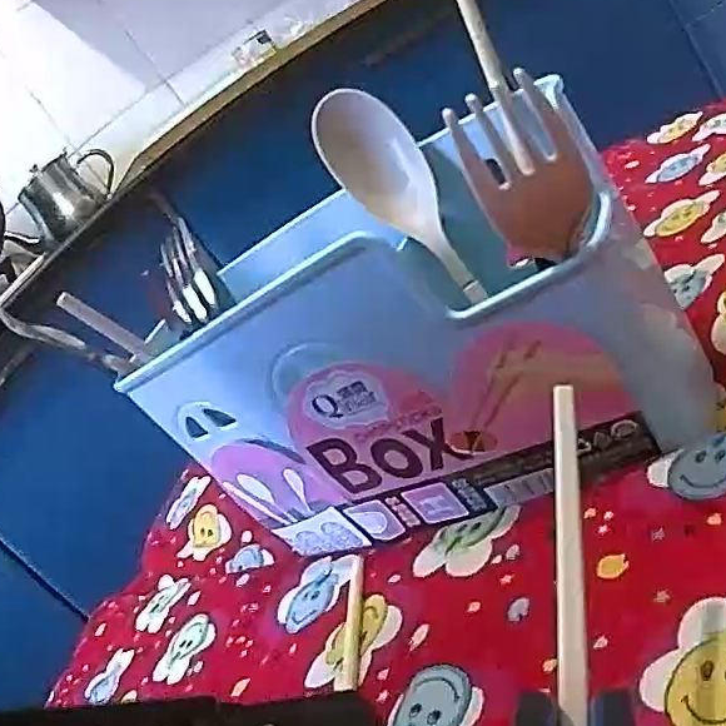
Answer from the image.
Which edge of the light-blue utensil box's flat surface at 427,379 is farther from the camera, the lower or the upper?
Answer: The lower edge
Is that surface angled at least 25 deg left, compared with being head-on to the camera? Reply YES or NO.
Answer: NO
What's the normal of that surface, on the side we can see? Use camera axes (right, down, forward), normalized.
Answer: x=-0.26, y=0.60, z=-0.76
